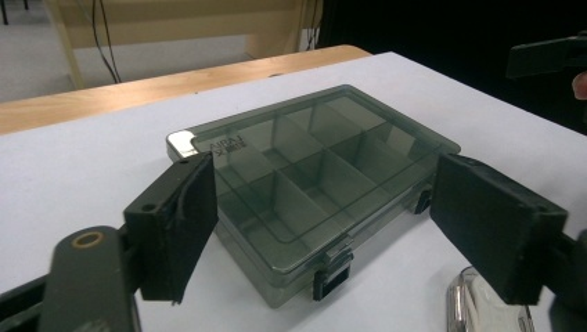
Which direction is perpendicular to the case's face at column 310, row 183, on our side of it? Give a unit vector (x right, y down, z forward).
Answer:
[0.11, -0.77, -0.63]
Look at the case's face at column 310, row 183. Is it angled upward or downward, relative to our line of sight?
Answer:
up
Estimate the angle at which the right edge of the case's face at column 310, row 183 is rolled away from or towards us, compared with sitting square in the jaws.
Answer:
6 degrees away
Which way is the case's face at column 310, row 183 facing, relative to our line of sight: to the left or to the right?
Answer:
right
